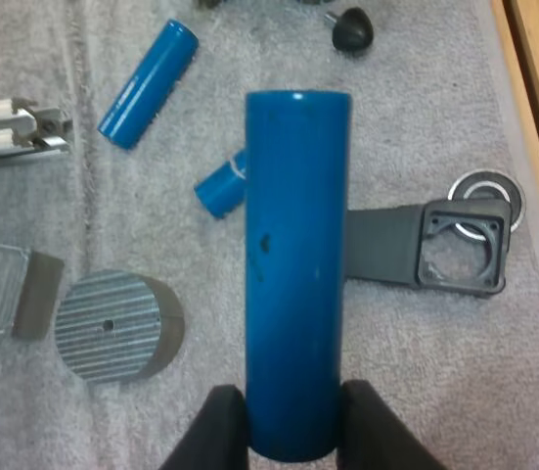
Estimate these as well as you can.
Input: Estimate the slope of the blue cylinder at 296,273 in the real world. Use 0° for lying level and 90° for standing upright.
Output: 20°
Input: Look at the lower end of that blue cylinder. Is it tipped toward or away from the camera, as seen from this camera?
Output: Away
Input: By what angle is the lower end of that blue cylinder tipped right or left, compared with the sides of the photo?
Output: Left by 2°
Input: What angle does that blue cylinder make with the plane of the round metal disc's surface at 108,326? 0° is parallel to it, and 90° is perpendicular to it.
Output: 18°
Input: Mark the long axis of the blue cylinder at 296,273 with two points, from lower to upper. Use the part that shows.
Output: 289,461 and 303,91
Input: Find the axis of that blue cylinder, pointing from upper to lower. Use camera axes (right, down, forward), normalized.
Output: [-0.03, 0.98, 0.19]
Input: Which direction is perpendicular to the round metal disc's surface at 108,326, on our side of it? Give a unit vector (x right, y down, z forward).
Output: [-0.19, -0.14, -0.97]
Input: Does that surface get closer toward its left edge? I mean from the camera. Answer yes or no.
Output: No
